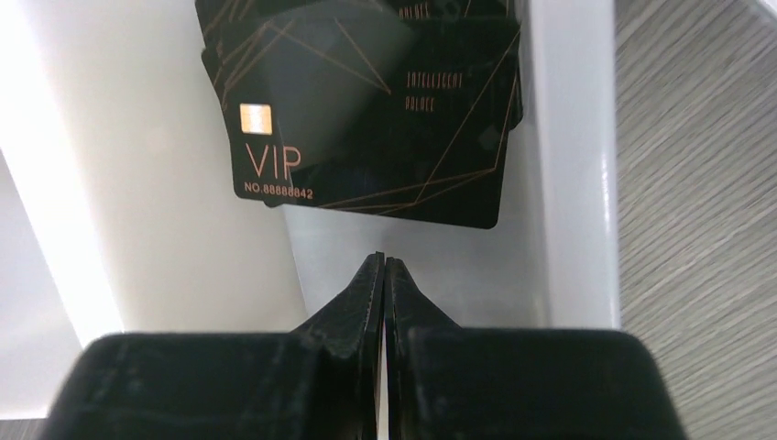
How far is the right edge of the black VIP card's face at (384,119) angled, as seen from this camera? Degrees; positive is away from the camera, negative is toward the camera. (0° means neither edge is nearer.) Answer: -13
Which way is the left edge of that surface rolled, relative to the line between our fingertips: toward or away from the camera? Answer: Away from the camera
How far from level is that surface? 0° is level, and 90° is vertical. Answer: 6 deg
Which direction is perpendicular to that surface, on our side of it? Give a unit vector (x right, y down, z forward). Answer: [-0.21, 0.37, -0.91]
